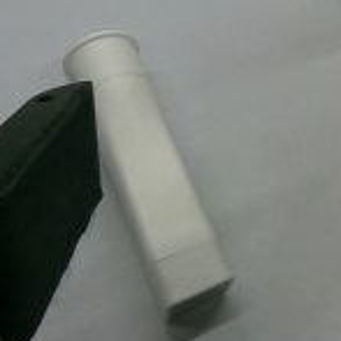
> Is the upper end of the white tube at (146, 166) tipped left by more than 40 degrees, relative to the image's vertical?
no
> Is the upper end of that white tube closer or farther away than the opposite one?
farther away
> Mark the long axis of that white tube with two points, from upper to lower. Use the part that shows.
(94, 34) and (200, 305)
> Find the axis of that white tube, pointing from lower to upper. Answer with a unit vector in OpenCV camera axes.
(-0.36, -0.85, 0.38)
